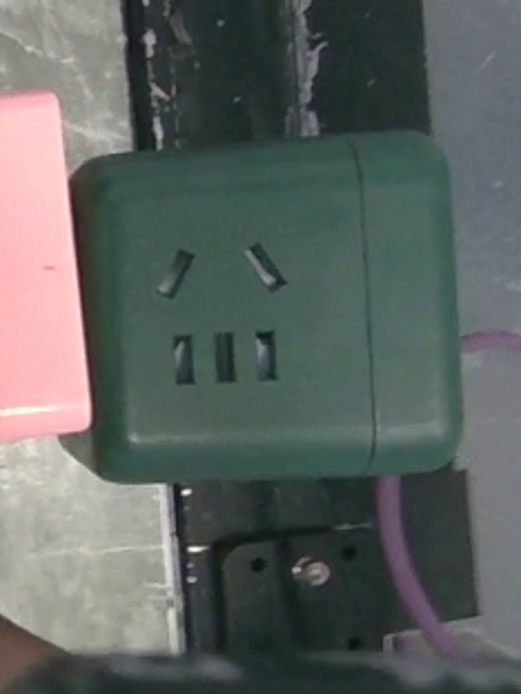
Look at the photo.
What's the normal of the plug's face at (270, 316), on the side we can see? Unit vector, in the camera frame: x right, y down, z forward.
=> (0.38, -0.03, -0.93)
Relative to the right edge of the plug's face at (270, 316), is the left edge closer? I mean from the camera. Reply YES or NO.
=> YES
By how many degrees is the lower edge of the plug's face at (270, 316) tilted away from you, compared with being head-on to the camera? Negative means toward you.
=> -3
